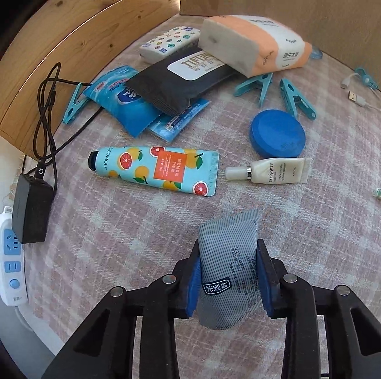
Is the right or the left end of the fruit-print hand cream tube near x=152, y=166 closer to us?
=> Right
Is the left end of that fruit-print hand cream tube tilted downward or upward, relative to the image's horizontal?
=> Up
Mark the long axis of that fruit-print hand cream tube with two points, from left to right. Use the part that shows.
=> x=88, y=157 and x=217, y=177
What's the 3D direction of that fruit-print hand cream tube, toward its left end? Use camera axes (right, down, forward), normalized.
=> [-0.98, -0.17, 0.11]
